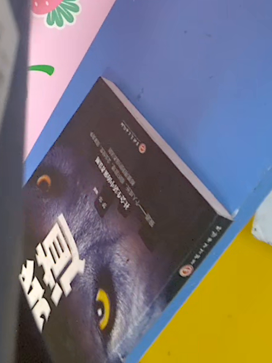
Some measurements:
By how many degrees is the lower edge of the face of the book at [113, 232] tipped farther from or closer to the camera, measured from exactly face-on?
12 deg closer.
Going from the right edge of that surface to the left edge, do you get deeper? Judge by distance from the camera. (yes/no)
Yes.
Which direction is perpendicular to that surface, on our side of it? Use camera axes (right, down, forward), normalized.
x=-0.69, y=-0.18, z=-0.70
